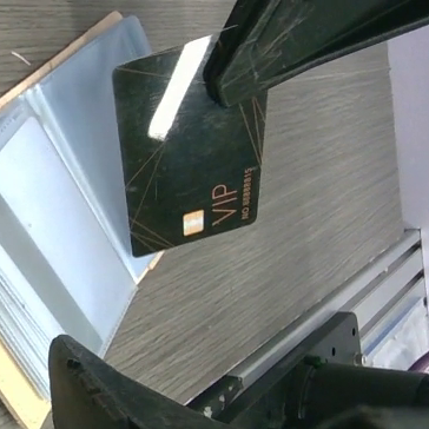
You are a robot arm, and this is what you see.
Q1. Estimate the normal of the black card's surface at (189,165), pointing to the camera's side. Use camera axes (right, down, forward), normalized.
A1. [0.42, 0.51, -0.75]

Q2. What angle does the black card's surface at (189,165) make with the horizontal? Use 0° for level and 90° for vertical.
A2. 47 degrees

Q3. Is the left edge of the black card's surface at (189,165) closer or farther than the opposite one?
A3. closer

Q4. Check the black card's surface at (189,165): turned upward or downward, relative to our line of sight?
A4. down

